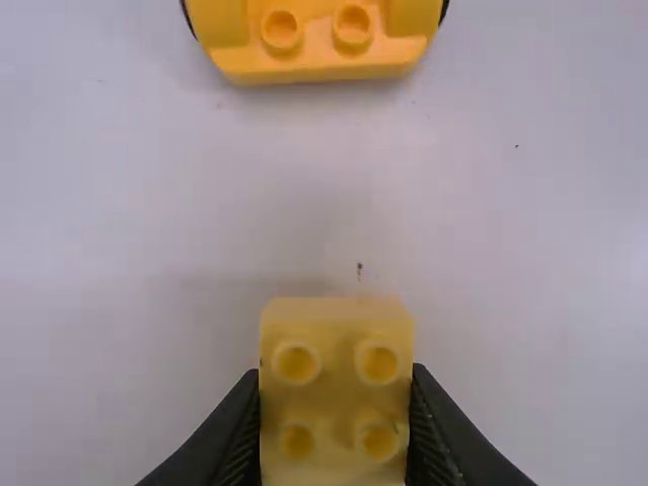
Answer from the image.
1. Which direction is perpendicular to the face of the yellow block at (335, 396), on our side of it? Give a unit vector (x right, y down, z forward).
[0.00, 0.01, -1.00]
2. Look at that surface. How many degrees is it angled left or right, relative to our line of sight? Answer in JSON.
{"direction": "right", "degrees": 2}
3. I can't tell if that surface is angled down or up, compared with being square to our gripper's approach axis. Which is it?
Up
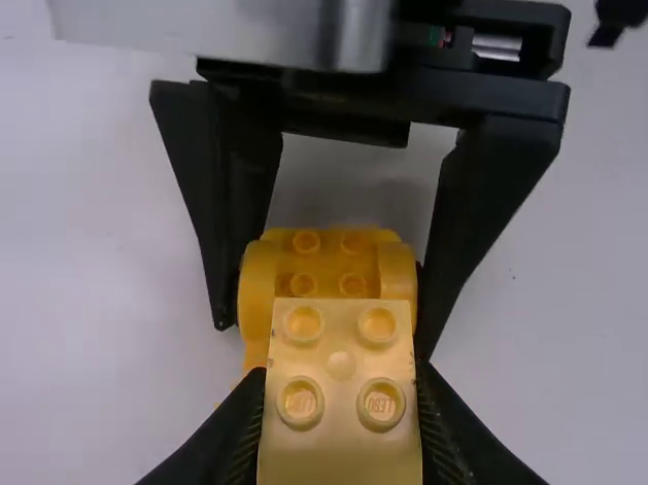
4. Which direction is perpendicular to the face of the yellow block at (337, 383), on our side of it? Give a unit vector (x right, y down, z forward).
[-0.04, -0.53, -0.85]
